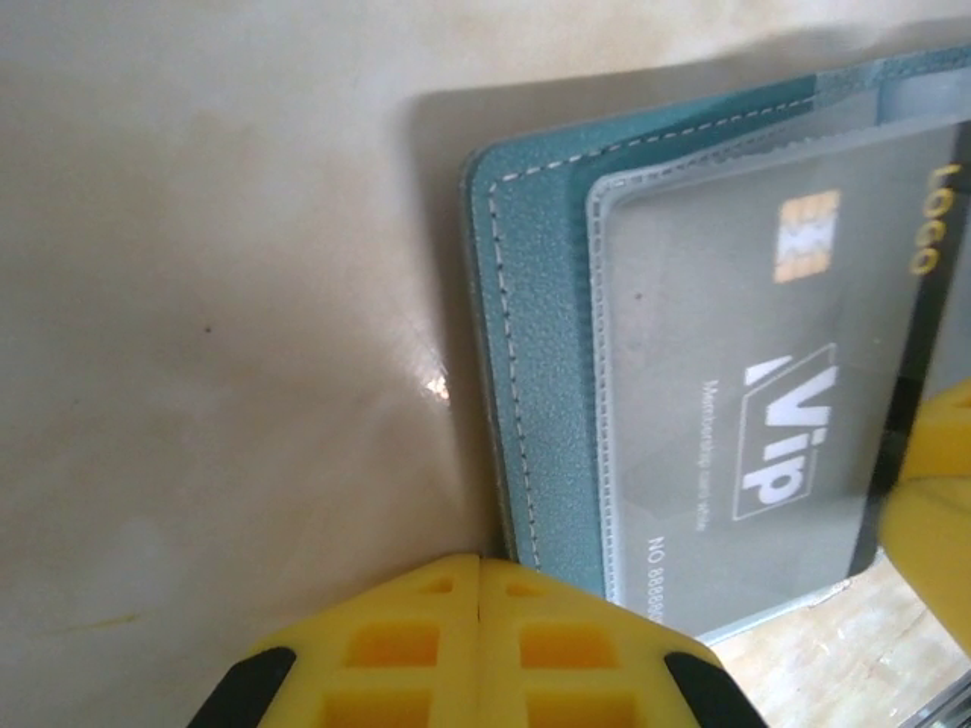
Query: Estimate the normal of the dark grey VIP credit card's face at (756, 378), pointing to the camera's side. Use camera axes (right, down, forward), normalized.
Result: (0.33, 0.39, -0.86)
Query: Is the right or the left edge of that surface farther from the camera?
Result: right
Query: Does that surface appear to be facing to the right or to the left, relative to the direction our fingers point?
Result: right
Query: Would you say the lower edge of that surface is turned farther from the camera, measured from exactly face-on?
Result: yep
